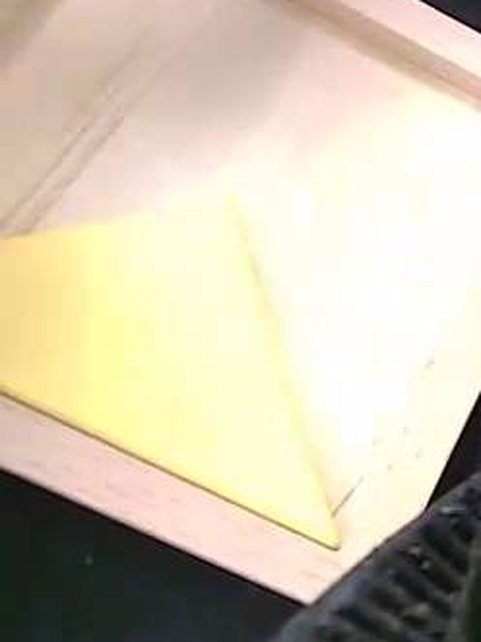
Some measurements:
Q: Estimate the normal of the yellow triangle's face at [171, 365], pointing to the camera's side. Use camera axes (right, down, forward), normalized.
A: (-0.08, -0.36, -0.93)
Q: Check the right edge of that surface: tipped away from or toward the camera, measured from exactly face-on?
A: toward
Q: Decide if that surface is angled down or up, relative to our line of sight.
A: up
